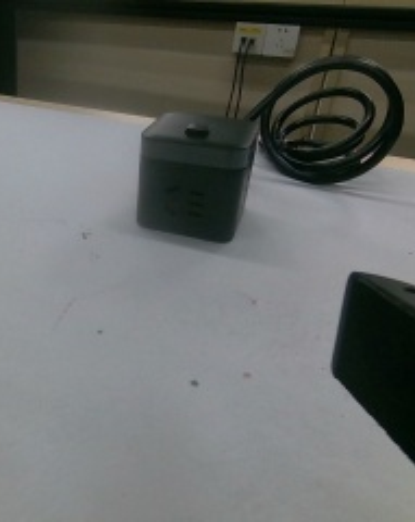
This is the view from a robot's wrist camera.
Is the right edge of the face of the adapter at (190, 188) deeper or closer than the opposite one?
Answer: closer
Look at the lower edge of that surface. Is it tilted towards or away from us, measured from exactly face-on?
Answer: away
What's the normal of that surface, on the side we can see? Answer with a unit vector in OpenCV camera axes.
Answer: x=-0.17, y=0.47, z=-0.86
